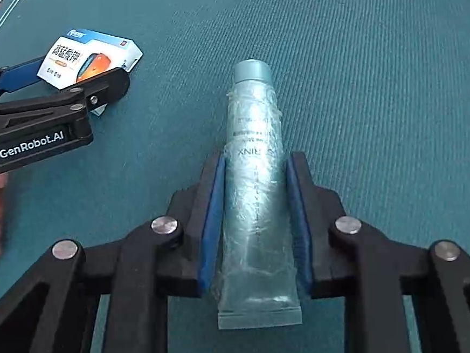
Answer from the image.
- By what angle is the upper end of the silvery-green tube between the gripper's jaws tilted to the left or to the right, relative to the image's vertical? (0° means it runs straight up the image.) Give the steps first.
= Ends: upper (252, 59); lower (262, 329)
Result: Left by 2°
